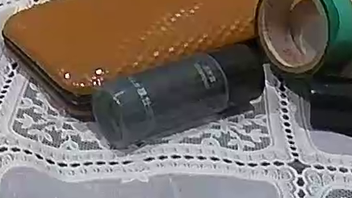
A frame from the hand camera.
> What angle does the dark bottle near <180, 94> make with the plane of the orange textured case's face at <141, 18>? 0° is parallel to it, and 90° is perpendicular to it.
2 degrees
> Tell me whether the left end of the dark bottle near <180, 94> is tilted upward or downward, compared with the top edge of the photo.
Downward
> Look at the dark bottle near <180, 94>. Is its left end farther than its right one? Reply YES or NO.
NO
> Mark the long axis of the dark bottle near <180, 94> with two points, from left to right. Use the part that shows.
<97, 125> and <264, 68>
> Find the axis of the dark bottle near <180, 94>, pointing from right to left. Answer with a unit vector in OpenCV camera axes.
x=-0.85, y=0.31, z=-0.42
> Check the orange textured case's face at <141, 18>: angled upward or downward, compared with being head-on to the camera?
Upward
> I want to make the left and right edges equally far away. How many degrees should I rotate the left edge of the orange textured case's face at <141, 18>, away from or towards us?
Turn it away from us by 4 degrees
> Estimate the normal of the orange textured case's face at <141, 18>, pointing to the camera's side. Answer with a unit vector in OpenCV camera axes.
x=0.09, y=-0.75, z=-0.66
